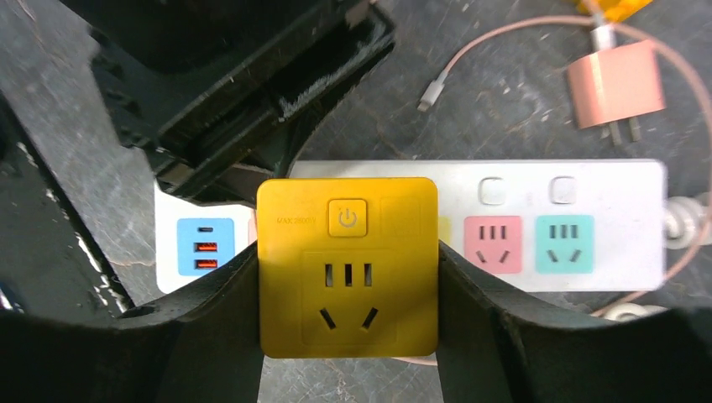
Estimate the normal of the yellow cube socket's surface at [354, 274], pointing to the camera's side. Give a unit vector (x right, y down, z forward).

(0.00, -0.01, -1.00)

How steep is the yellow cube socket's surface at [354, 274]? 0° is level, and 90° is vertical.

2 degrees

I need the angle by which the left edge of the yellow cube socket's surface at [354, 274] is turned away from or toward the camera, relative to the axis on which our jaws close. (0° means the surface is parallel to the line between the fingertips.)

0 degrees

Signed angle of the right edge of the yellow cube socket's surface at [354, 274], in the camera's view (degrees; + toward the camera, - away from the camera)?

0

